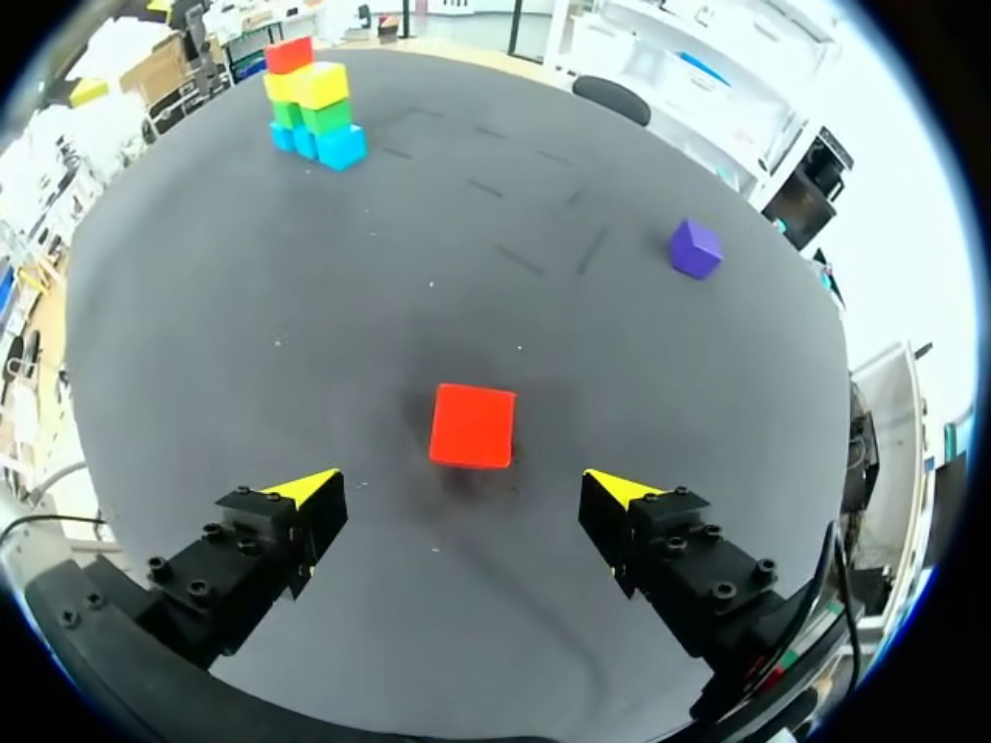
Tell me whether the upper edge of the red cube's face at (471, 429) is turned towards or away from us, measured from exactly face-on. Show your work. Normal (right, down, forward): [0.16, -0.35, -0.92]
Result: Away.
